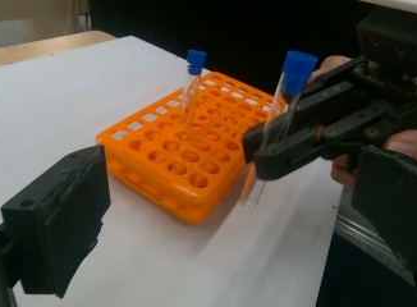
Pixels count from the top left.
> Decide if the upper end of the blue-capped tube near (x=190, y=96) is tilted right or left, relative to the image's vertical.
right
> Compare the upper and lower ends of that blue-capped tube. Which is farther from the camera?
the lower end
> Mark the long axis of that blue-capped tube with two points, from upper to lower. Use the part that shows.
(x=197, y=50) and (x=183, y=140)
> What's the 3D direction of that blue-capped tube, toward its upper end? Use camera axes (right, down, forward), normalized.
(0.18, -0.84, -0.51)
